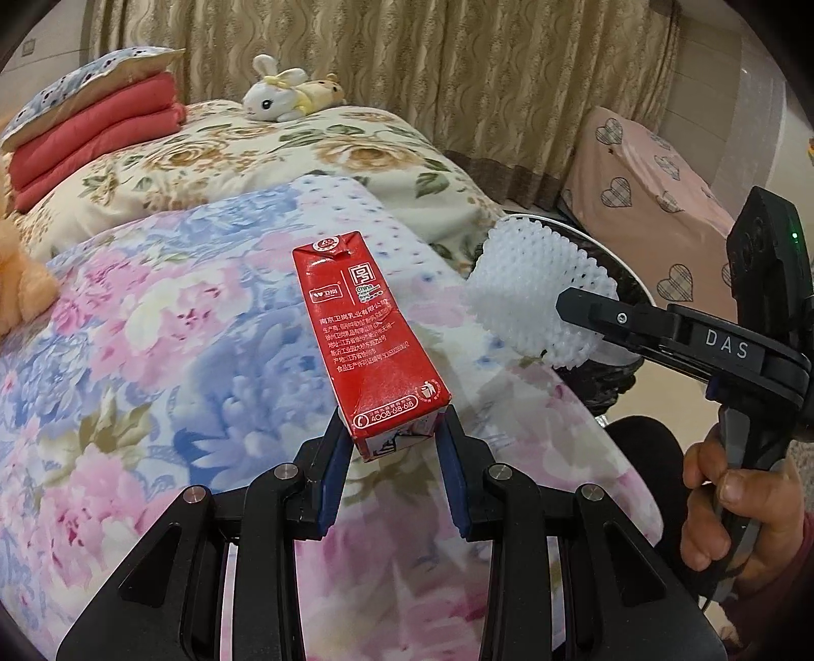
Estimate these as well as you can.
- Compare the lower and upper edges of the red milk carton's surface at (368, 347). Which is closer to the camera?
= Lower
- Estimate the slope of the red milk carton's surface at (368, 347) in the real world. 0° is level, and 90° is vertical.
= 13°
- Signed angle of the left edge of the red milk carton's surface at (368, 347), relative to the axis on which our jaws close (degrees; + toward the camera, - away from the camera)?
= -2
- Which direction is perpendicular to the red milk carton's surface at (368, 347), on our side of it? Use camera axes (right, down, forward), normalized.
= [0.02, -0.55, -0.84]
